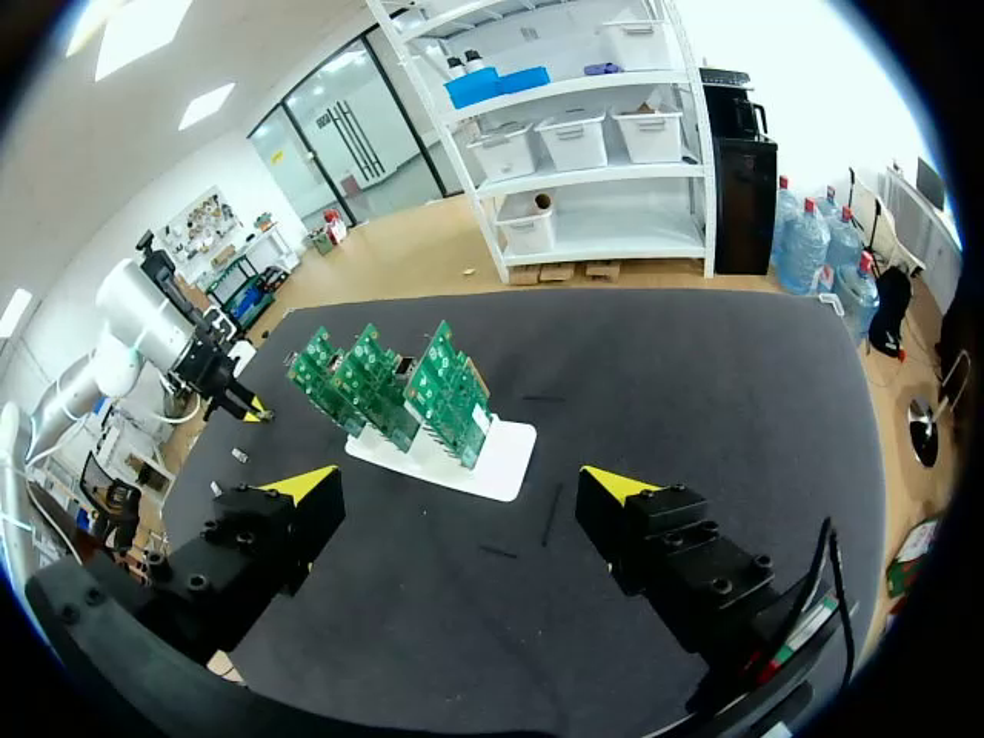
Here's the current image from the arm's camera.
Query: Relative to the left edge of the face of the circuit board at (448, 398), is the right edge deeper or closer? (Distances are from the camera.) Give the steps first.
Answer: Normal (right, down, forward): [0.90, 0.07, -0.43]
Result: deeper
